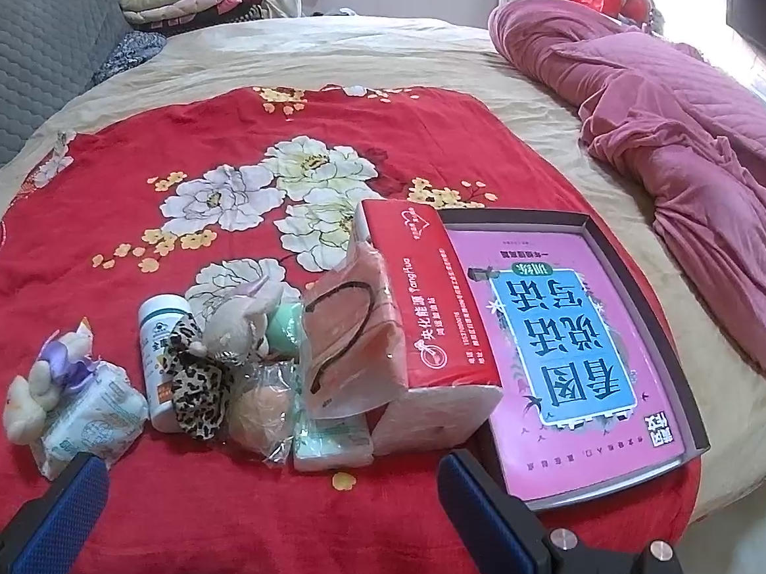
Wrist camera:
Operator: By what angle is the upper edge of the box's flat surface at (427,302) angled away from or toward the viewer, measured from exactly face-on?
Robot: away from the viewer by 43°
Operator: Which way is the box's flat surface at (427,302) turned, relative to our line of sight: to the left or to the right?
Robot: to the right
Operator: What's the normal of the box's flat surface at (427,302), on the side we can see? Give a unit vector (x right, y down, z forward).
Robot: x=0.18, y=-0.69, z=-0.70
